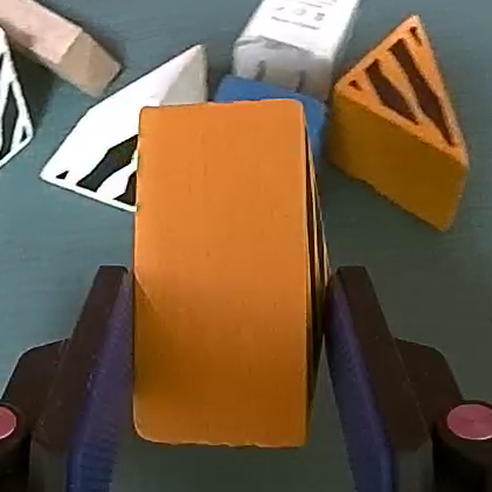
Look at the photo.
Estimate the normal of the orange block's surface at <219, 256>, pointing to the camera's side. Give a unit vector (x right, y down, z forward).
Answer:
x=-0.32, y=-0.01, z=-0.95
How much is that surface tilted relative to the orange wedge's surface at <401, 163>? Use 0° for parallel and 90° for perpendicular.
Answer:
52°.
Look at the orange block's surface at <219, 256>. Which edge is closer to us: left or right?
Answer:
The right edge.
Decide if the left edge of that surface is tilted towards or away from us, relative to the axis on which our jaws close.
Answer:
Away from us.
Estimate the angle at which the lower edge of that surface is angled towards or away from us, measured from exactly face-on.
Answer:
0°.
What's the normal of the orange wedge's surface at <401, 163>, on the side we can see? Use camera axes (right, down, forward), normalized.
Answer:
x=-0.65, y=0.62, z=-0.43
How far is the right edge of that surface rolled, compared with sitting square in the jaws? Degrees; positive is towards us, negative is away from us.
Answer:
41
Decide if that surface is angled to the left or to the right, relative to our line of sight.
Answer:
To the left.
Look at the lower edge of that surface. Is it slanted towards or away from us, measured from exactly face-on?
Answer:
Away from us.
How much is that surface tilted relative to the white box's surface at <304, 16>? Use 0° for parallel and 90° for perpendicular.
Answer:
89°.
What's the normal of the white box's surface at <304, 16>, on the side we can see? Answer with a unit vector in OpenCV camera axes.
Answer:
x=0.04, y=-0.56, z=-0.83
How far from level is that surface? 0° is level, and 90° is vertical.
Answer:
3°.
